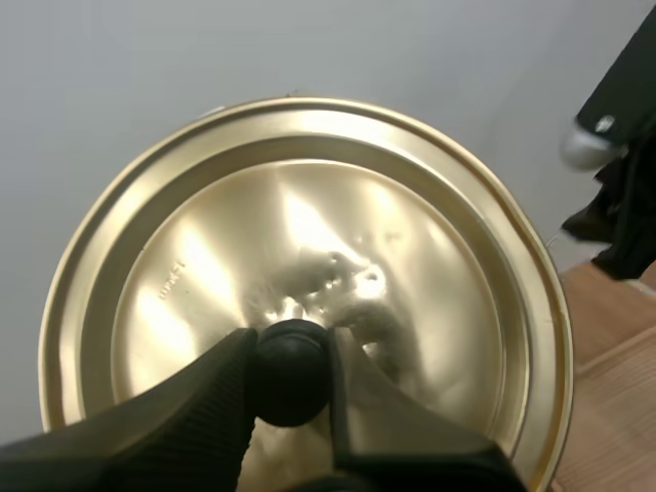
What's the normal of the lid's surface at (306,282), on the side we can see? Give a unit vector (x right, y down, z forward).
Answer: (-0.08, -0.08, -0.99)
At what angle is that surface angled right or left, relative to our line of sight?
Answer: 8° left
